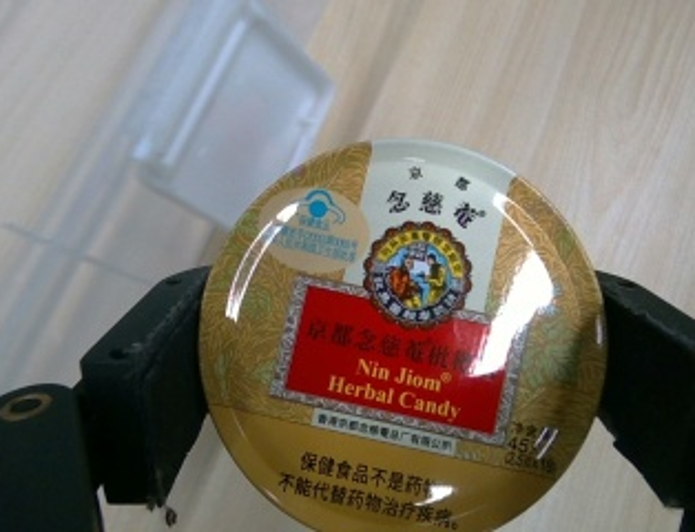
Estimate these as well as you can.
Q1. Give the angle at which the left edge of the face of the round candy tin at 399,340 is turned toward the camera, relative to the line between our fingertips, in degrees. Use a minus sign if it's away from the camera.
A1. -1

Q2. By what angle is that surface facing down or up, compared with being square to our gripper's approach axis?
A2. Up by 20°.

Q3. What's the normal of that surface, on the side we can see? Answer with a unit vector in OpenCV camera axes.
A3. (-0.02, -0.05, -1.00)

